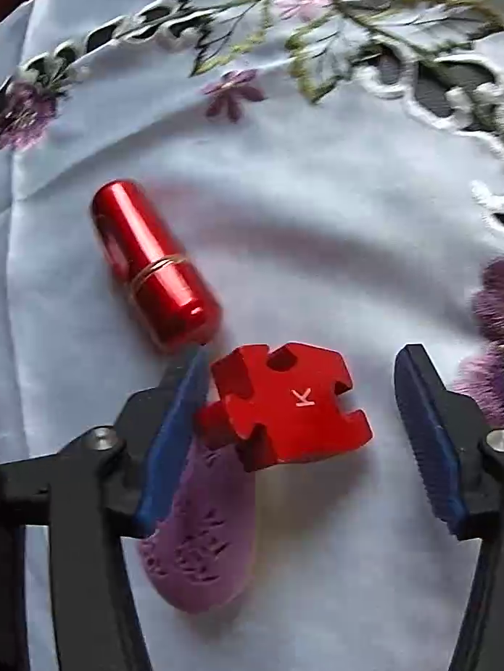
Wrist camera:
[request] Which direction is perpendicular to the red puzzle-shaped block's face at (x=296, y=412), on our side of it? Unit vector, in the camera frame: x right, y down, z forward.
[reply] x=0.43, y=-0.38, z=-0.82
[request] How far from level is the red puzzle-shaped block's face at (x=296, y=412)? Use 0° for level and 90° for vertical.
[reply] 49 deg
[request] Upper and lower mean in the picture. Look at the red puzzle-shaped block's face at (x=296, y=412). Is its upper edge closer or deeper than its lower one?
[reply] Deeper
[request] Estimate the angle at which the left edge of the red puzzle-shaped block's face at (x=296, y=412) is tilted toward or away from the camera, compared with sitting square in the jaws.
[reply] Toward the camera by 30 deg
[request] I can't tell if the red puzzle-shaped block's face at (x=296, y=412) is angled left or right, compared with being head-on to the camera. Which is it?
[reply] Right
